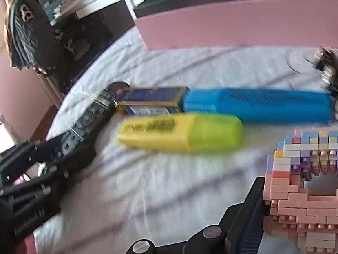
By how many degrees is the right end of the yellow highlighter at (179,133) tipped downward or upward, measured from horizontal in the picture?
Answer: 0 degrees.
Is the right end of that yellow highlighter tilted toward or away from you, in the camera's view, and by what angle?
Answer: Toward me by 40 degrees.
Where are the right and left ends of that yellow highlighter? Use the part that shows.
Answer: (243,133) and (116,133)
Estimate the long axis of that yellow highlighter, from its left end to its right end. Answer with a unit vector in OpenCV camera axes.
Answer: (0.77, -0.01, -0.63)
